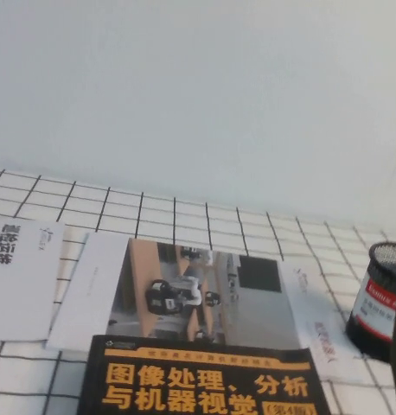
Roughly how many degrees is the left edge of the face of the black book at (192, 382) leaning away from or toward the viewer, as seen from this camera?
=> Toward by 10 degrees.
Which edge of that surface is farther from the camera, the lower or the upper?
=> Upper.
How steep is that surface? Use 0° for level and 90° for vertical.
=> 3 degrees.
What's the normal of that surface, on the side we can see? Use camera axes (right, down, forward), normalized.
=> x=0.14, y=-0.88, z=-0.45
